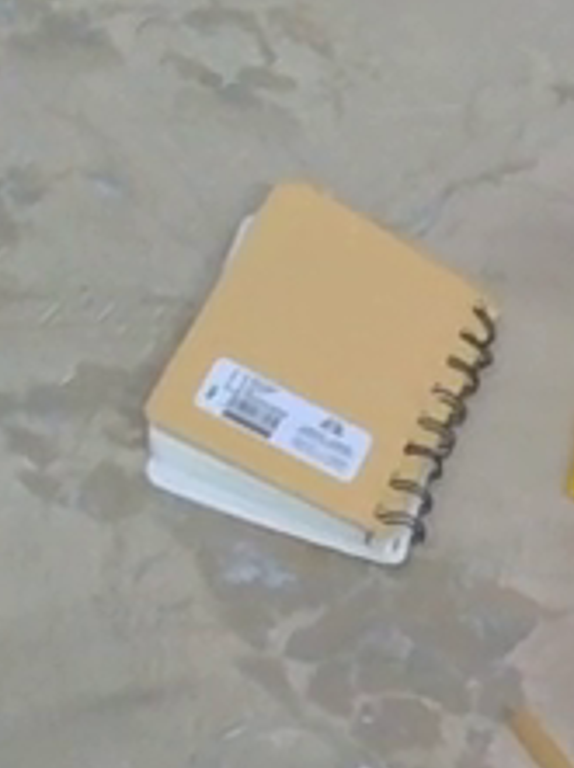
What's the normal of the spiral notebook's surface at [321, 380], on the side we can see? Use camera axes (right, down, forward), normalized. (0.20, -0.52, -0.83)
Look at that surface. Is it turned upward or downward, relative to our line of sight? Up.
